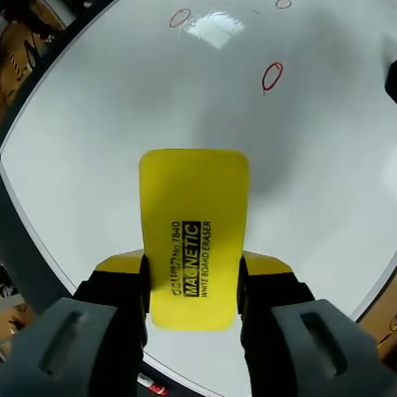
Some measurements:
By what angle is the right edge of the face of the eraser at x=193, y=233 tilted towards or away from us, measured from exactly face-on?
0 deg

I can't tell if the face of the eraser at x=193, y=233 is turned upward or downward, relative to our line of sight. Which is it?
downward

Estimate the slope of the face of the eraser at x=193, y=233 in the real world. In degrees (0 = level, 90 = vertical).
14 deg

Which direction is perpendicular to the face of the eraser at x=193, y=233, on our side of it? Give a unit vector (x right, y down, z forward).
x=0.03, y=0.18, z=-0.98

